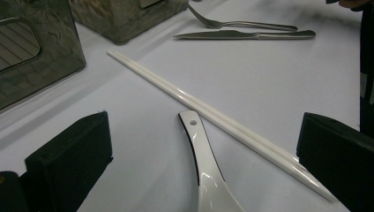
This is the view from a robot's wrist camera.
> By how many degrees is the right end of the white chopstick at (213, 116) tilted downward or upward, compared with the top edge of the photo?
32 degrees down
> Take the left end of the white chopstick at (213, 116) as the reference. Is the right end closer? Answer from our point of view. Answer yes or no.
Yes
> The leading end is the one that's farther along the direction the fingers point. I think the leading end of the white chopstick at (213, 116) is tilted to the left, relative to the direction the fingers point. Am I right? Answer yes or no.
Yes
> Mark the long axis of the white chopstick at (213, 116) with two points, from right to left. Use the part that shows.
(340, 195) and (108, 50)
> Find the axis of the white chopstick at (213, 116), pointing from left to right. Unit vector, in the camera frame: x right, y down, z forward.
x=0.81, y=0.52, z=-0.27
